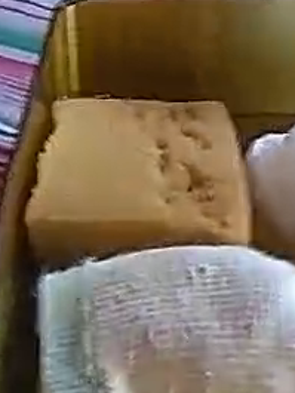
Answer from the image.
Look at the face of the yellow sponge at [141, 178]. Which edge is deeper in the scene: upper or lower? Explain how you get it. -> Normal (right, down, forward): [0.10, -0.79, -0.61]
Result: Upper
